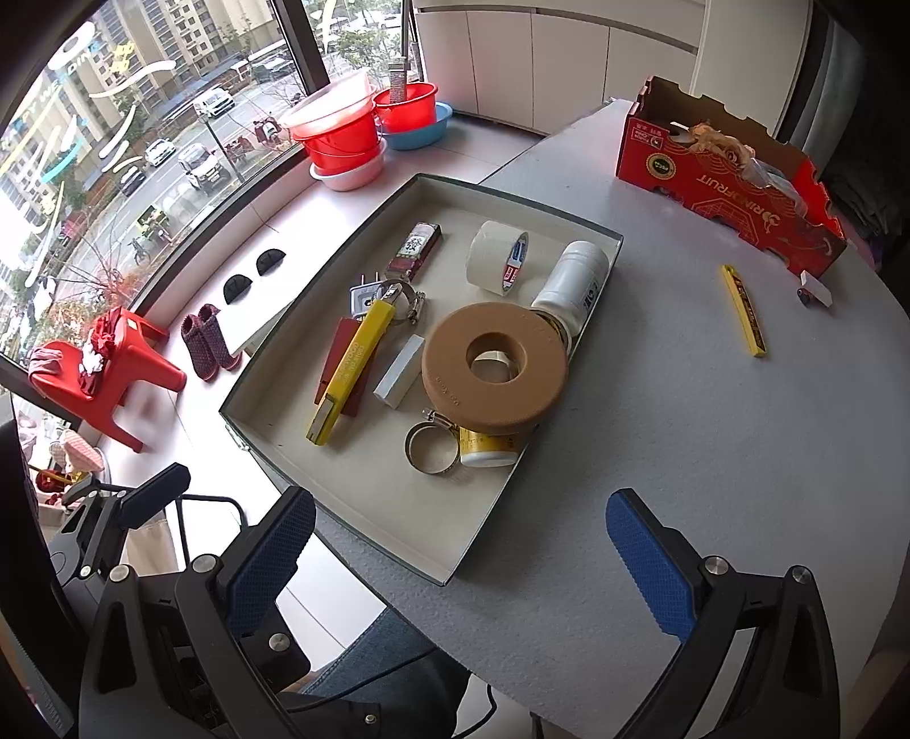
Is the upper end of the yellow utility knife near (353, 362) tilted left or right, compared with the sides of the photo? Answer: right
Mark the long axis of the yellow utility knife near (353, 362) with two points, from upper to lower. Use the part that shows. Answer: (398, 284) and (312, 442)
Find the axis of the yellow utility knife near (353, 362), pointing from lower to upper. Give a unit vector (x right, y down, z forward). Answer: x=0.49, y=-0.87, z=0.05
